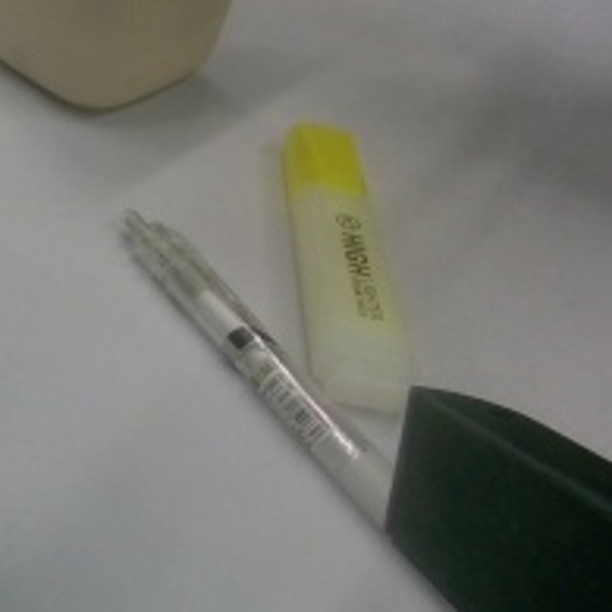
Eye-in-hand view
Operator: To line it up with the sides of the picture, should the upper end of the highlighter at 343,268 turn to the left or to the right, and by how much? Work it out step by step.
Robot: Ends: upper 313,120; lower 371,414
Result: Turn it to the right by 11°
